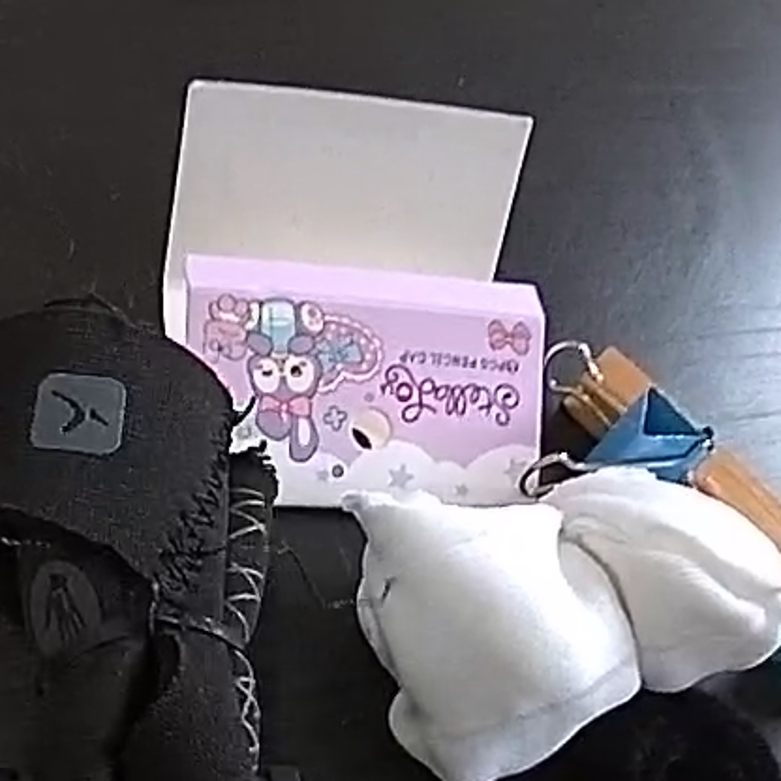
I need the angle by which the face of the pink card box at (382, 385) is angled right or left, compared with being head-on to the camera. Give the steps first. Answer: Normal (right, down, forward): x=0.34, y=-0.07, z=-0.94
Result: Right by 20°
